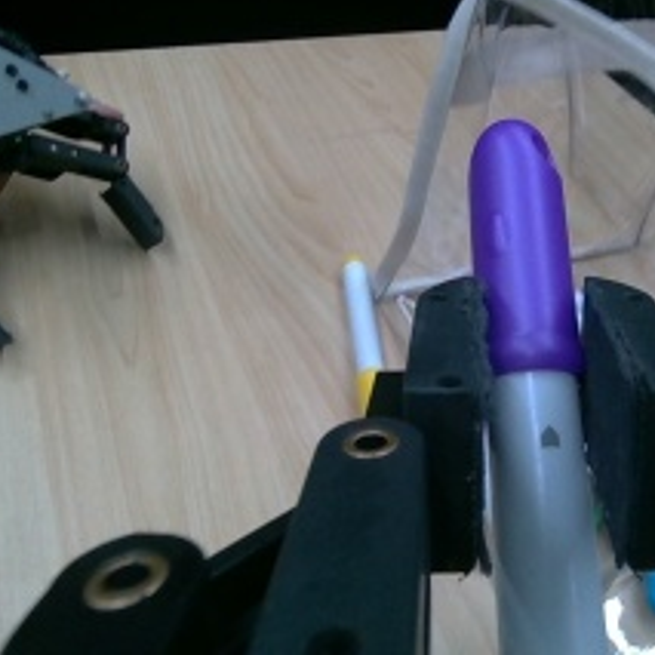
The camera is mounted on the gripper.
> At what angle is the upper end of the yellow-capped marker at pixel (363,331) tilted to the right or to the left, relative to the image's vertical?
9 deg left
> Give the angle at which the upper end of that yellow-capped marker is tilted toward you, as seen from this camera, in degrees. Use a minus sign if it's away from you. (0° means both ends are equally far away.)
-41
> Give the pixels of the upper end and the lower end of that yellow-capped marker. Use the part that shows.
(352,259) and (374,403)
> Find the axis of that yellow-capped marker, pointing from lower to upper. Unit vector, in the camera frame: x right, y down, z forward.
x=-0.08, y=-0.75, z=0.66
